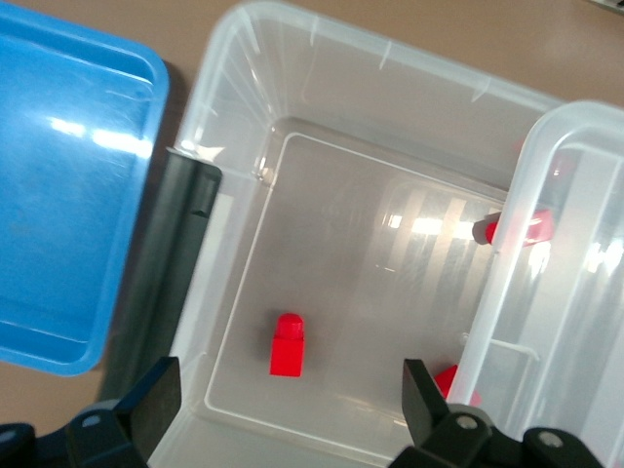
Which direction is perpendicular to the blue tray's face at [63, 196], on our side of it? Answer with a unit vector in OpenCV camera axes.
x=0.01, y=0.07, z=-1.00
